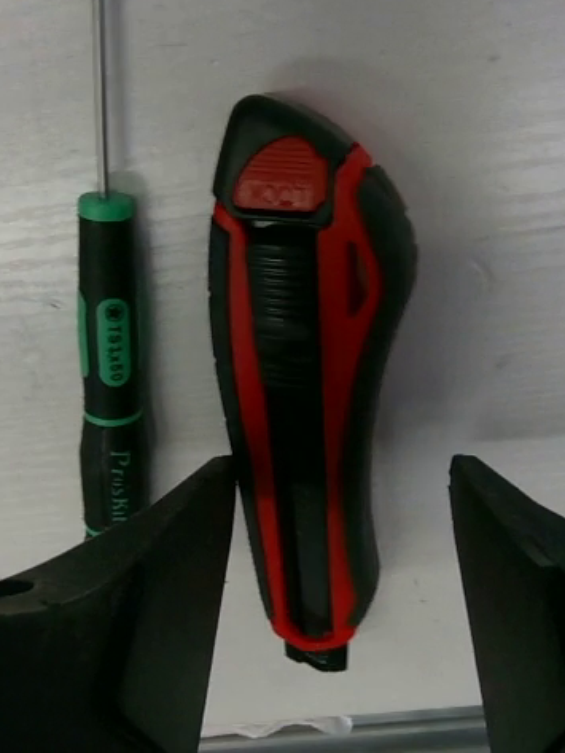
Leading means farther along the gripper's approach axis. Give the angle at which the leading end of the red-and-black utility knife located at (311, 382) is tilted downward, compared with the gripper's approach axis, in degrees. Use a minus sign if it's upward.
-72
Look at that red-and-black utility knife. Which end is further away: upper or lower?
The lower end
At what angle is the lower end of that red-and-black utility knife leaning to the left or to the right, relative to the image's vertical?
To the right by 1°
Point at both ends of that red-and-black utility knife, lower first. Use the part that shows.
(315, 670) and (308, 96)
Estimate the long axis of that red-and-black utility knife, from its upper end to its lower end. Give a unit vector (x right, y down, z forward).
(0.03, 0.86, 0.51)
